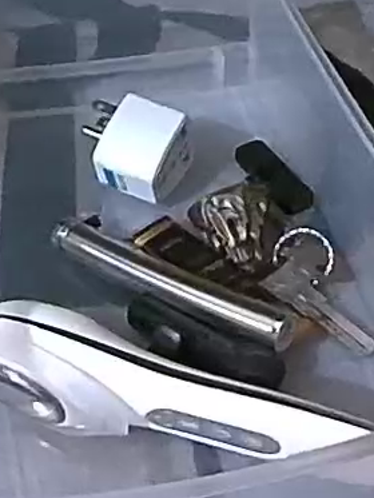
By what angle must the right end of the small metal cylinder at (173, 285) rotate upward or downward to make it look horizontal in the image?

turn it 24° upward

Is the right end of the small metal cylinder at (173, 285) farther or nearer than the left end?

nearer

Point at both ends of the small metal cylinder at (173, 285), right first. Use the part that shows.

(295, 334) and (54, 229)

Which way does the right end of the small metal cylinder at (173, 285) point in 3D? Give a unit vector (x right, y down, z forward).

(0.78, 0.33, -0.53)

